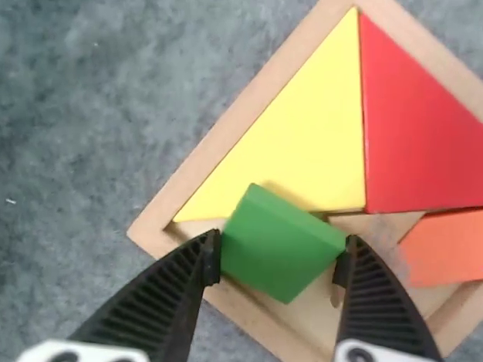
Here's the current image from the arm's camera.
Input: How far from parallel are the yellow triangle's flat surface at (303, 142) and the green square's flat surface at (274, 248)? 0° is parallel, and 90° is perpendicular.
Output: 26°.
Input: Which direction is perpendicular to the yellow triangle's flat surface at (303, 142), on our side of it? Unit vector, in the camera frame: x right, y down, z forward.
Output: (0.00, 0.12, -0.99)
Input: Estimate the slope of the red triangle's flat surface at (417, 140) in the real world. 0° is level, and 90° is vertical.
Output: 1°.
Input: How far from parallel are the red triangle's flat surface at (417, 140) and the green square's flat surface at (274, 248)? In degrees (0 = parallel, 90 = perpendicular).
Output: 28°.
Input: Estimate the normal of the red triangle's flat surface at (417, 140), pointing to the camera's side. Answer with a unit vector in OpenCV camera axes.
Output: (0.03, 0.10, -0.99)
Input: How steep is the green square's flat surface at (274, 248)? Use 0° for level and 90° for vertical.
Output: 27°.
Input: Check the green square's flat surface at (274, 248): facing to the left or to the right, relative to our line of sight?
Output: Left.
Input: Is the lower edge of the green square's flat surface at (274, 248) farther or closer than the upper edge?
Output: Farther.
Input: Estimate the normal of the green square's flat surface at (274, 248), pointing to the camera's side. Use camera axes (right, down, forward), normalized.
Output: (-0.23, 0.48, -0.85)
